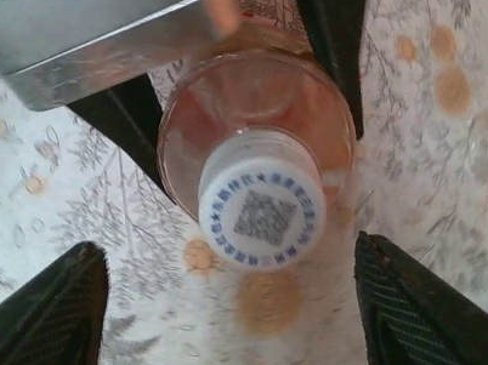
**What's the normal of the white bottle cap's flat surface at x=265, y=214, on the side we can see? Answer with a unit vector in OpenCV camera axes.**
[0.06, 0.39, -0.92]

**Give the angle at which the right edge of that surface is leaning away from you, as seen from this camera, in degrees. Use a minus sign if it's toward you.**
7

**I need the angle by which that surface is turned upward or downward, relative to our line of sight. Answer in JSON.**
{"direction": "down", "degrees": 27}

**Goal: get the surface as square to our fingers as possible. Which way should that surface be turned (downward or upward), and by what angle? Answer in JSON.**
{"turn": "down", "degrees": 14}

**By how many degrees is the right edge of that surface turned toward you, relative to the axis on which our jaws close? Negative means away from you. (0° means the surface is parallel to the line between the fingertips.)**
-2

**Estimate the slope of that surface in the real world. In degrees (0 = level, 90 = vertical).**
28°.

